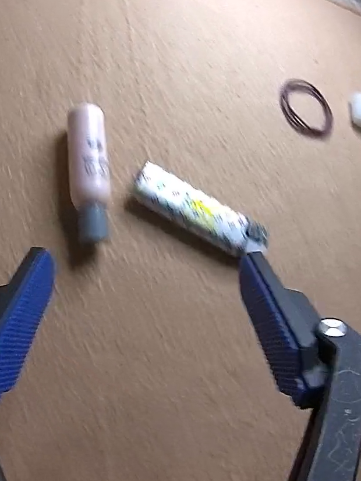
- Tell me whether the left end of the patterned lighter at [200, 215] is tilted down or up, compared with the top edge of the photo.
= Up.
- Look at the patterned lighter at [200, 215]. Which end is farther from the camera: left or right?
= Right.
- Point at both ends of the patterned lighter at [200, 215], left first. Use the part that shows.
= [136, 177] and [264, 252]
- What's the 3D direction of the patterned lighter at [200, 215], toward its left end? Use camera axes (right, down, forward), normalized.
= (-0.85, -0.49, -0.21)
